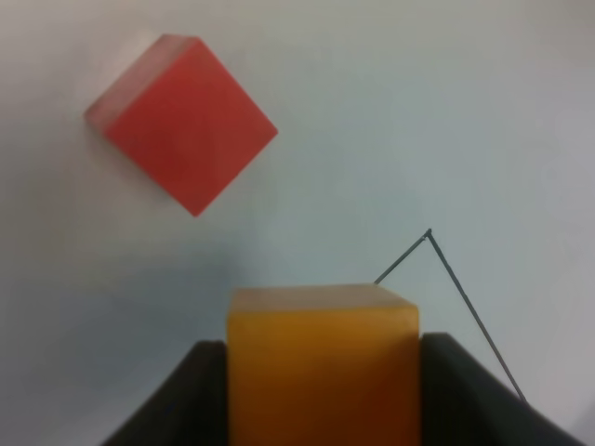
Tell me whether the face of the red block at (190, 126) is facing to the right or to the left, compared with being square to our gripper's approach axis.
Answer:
right
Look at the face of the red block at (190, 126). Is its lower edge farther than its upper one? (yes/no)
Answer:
yes
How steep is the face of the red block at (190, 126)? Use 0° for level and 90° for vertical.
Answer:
2°
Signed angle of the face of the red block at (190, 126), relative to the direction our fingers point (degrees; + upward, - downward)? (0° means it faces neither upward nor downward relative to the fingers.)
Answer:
1
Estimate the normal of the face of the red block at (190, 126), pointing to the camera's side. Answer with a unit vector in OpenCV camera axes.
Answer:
(0.43, 0.34, -0.84)
